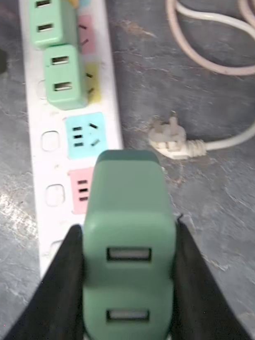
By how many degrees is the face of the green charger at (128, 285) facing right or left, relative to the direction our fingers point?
left by 1°
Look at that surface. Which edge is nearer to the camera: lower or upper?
the upper edge
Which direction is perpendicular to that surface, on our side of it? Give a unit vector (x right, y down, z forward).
[0.00, 0.39, -0.92]
